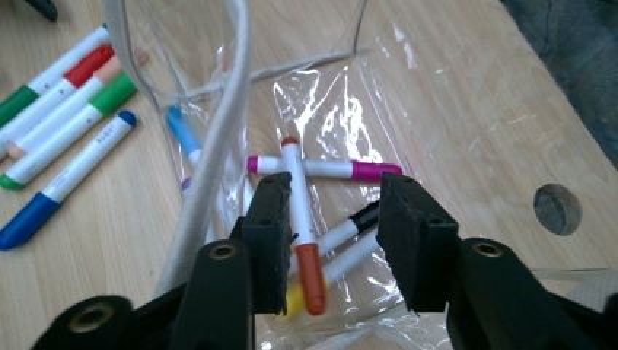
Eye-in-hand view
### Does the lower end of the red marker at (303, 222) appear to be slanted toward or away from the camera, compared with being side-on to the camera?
toward the camera

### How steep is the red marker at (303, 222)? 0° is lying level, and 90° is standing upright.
10 degrees

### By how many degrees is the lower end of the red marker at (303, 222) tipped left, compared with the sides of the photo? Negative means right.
-8

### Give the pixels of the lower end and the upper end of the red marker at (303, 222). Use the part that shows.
(317, 314) and (291, 137)

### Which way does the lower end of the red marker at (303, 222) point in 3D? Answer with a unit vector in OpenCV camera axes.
[0.15, 0.90, -0.42]

